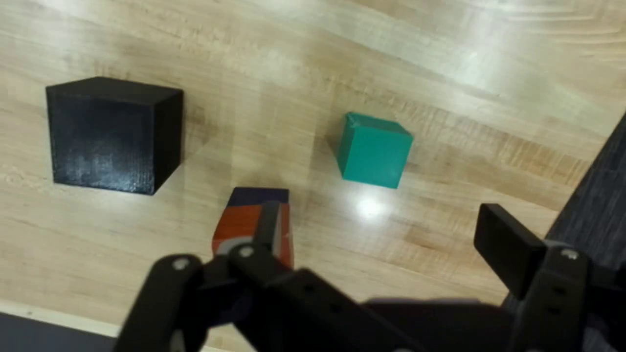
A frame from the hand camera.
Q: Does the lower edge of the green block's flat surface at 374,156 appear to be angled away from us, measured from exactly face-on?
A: Yep
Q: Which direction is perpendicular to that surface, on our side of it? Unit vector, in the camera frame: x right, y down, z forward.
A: (0.02, 0.39, -0.92)
